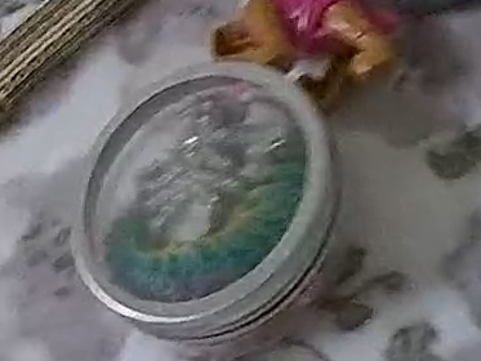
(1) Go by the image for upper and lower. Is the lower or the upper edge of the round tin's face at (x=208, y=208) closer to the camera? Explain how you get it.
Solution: Normal (right, down, forward): [-0.36, -0.53, -0.77]
Result: Lower
